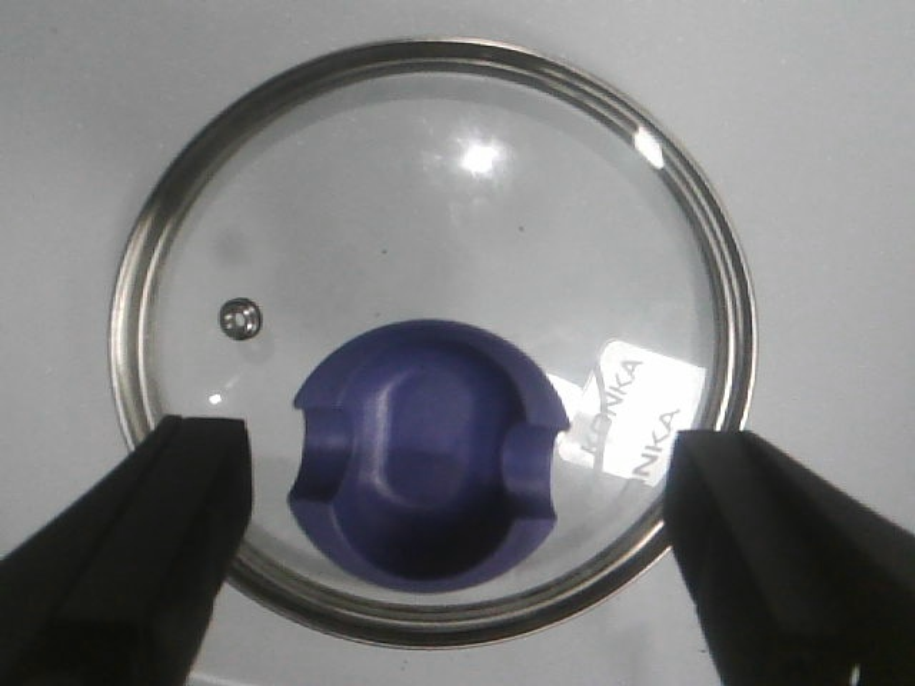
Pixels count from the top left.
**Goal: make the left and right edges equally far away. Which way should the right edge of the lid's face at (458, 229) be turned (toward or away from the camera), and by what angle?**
turn it toward the camera by 1 degree

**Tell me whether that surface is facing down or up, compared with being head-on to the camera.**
down

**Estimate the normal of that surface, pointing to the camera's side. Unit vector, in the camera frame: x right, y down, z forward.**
(0.02, 0.30, -0.95)

